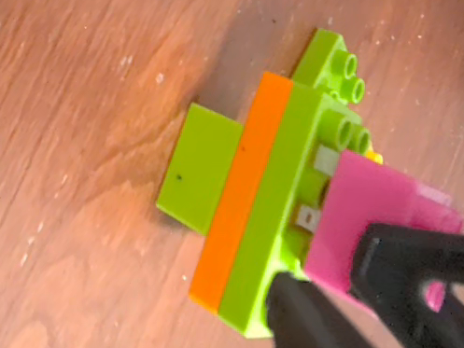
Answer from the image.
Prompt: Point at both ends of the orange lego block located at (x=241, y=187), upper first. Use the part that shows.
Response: (x=278, y=75) and (x=202, y=307)

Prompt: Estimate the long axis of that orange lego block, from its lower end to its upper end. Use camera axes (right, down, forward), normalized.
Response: [0.37, -0.92, -0.11]

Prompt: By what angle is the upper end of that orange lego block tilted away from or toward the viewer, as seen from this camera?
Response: Toward by 7 deg.

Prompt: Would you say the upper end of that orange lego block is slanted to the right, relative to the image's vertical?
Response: Yes.

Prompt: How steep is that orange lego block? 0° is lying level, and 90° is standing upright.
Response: 1 deg.

